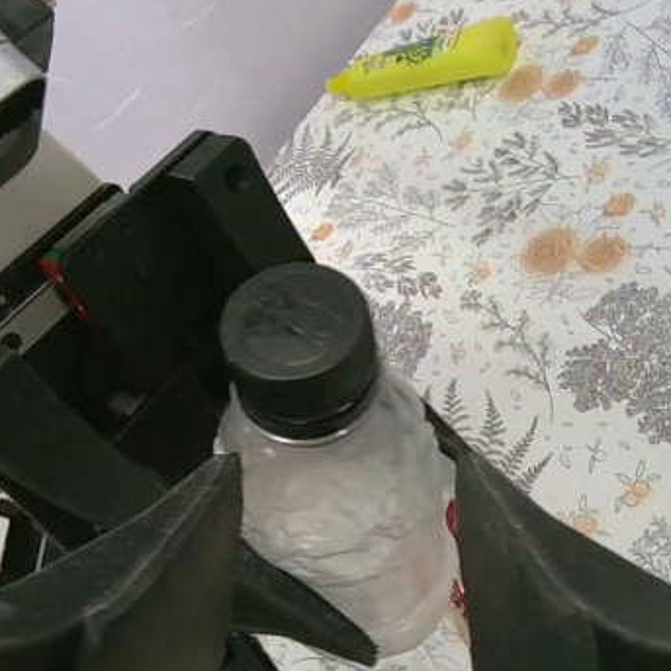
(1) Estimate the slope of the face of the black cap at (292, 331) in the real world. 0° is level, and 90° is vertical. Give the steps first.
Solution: Normal (right, down, forward): x=-0.20, y=-0.58, z=-0.79
Up: x=-0.59, y=-0.48, z=-0.65
Result: 24 degrees.
